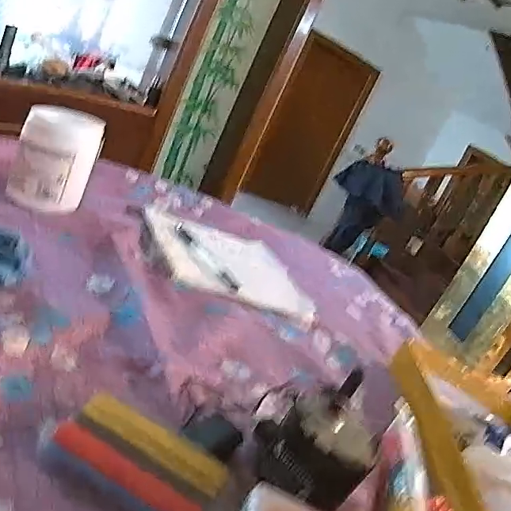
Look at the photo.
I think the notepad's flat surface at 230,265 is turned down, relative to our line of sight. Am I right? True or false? False.
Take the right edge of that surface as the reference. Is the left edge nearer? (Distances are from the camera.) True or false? True.
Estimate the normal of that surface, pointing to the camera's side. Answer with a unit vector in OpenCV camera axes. (0.45, -0.85, -0.28)
